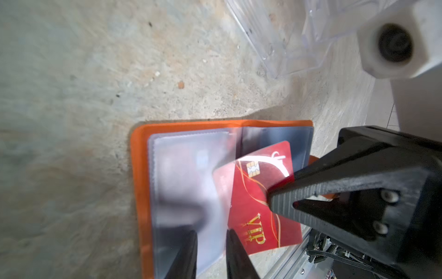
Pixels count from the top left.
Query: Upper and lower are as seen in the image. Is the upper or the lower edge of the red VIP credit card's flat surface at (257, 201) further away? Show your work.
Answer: Normal (right, down, forward): (0.25, 0.11, -0.96)
Result: Lower
